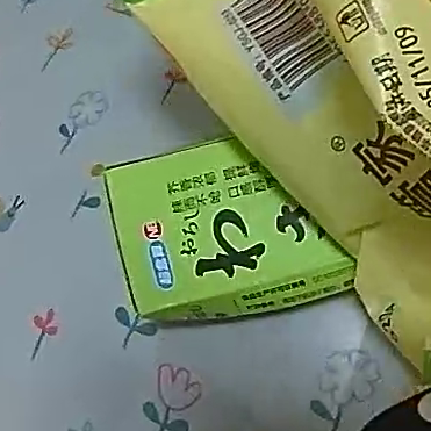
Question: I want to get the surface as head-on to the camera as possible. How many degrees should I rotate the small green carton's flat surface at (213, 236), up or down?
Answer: Turn it 17 degrees down.

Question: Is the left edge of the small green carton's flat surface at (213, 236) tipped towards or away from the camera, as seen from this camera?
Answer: Away from the camera.

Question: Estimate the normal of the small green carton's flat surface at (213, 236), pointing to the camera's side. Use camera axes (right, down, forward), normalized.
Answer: (-0.28, -0.31, -0.91)

